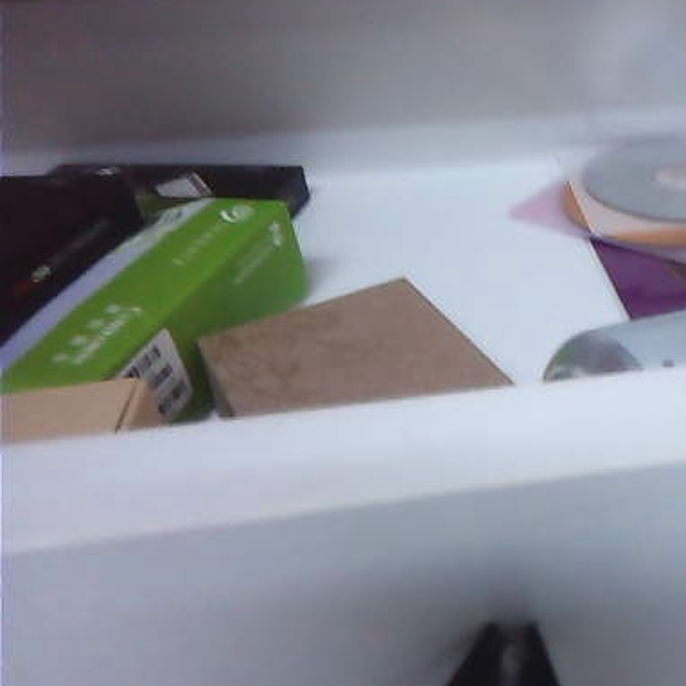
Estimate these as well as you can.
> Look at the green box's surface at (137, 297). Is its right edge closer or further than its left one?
closer
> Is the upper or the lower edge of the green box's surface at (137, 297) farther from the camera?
upper
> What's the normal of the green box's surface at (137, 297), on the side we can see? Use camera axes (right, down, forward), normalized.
x=-0.10, y=-0.84, z=-0.54
